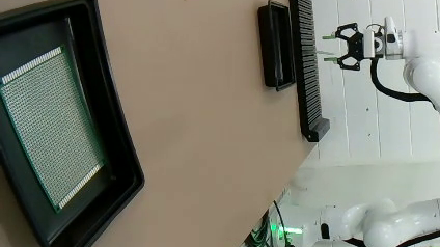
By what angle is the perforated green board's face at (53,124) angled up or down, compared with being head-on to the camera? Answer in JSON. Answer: {"direction": "up", "degrees": 4}
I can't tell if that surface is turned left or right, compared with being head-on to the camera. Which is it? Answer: right
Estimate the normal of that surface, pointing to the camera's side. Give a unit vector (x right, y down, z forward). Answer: x=0.89, y=-0.05, z=-0.46
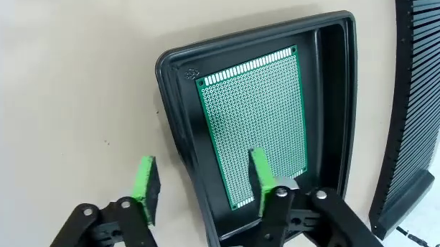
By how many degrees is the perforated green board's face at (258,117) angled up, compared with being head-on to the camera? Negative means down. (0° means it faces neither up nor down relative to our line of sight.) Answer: -24
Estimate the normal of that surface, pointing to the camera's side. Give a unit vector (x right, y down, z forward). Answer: x=0.40, y=0.37, z=-0.84
